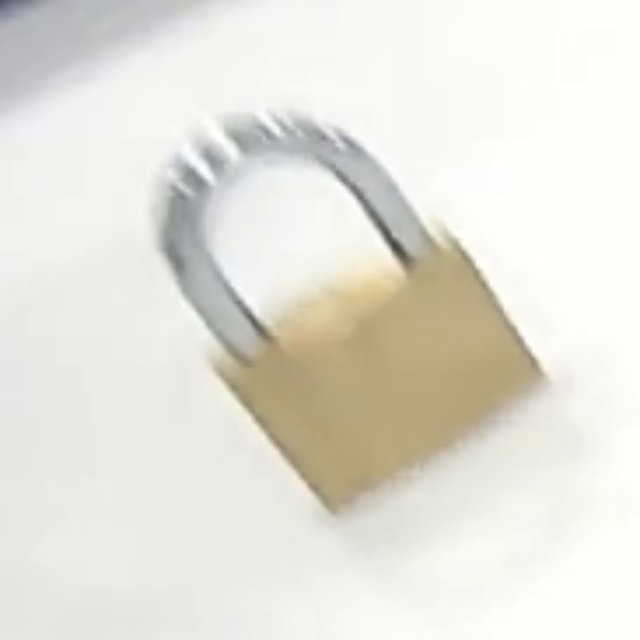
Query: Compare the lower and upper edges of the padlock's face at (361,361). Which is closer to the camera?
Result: the upper edge
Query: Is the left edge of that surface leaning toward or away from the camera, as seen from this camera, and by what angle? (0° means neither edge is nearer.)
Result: toward the camera by 18 degrees
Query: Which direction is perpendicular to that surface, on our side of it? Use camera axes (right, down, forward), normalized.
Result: (0.27, 0.28, -0.92)
